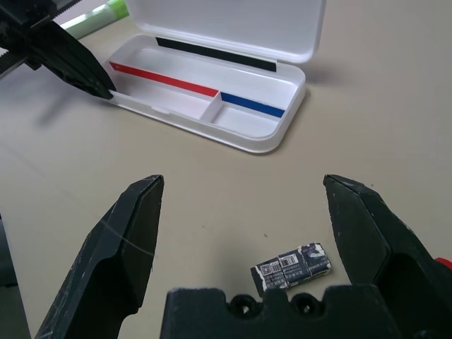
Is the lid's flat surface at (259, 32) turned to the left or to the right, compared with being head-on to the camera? left
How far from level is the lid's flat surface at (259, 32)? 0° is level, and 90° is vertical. 77 degrees
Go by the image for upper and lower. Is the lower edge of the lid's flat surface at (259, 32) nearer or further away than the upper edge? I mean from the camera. further away
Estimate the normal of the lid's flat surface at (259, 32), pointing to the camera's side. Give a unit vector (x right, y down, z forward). x=-0.51, y=0.63, z=-0.59
